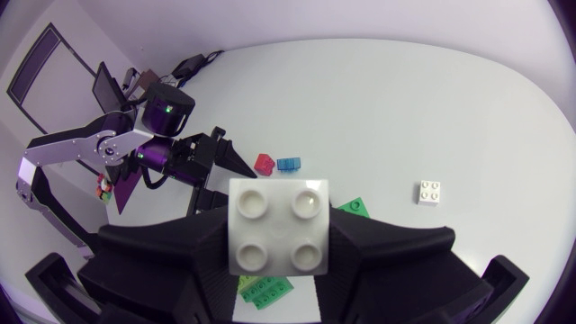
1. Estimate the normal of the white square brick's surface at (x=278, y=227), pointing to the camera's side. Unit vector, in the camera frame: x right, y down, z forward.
[0.06, -0.14, -0.99]
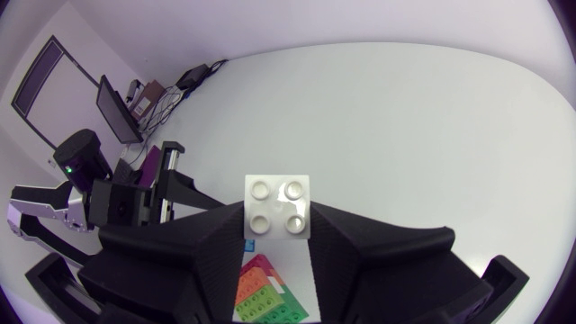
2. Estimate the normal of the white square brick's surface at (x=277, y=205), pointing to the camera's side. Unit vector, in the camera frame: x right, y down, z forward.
[0.07, -0.26, -0.96]
